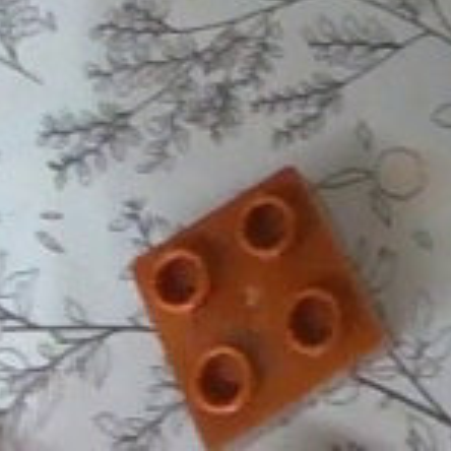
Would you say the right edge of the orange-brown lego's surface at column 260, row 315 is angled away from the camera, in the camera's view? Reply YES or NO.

NO

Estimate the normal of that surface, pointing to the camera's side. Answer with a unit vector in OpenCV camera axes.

[-0.27, -0.11, -0.96]

